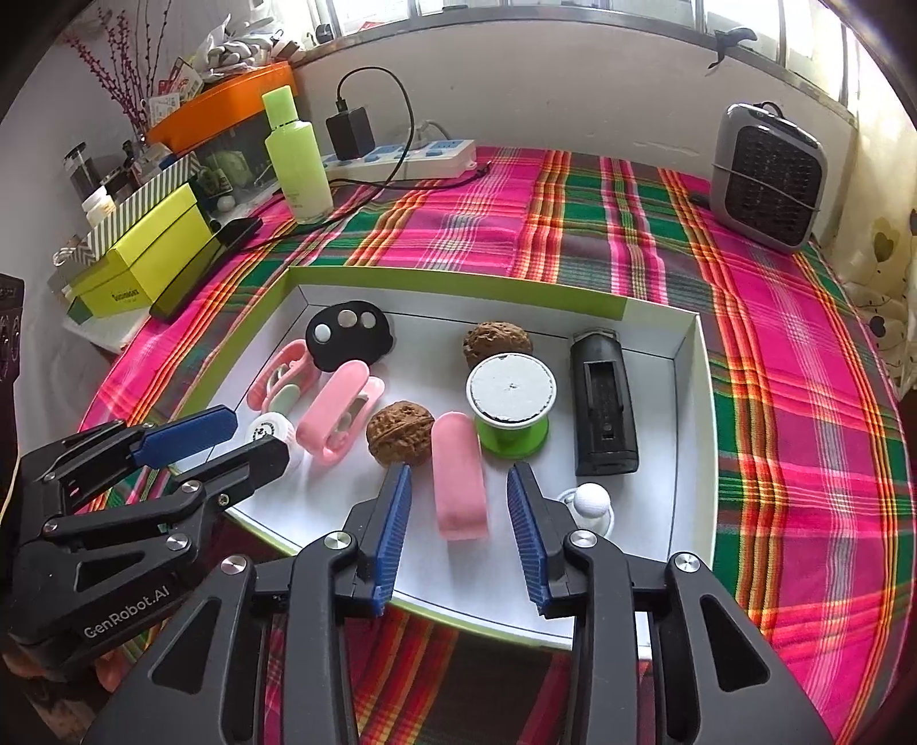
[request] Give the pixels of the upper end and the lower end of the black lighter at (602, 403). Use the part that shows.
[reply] (590, 331) and (609, 476)
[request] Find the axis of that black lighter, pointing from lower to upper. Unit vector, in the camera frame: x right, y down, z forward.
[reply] x=0.07, y=-0.85, z=0.53
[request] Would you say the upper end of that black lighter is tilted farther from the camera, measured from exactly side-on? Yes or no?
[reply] Yes.
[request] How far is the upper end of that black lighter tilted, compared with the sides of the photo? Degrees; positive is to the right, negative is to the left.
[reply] -7
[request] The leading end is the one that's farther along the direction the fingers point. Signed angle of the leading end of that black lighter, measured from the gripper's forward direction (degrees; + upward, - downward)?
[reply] 45
